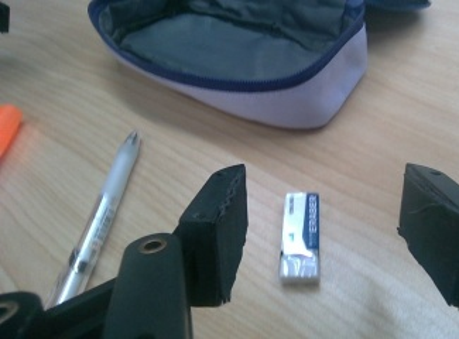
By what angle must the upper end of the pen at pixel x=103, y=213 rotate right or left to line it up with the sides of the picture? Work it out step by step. Ends: upper x=137, y=132; lower x=63, y=308
Result: Turn it left by 23 degrees.
